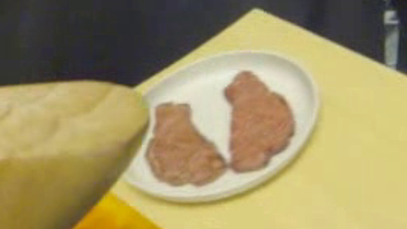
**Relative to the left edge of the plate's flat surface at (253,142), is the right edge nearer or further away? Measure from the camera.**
Nearer.

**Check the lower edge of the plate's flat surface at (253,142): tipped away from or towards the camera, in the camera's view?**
Towards.

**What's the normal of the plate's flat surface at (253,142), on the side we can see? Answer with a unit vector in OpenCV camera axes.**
x=-0.26, y=-0.66, z=-0.71

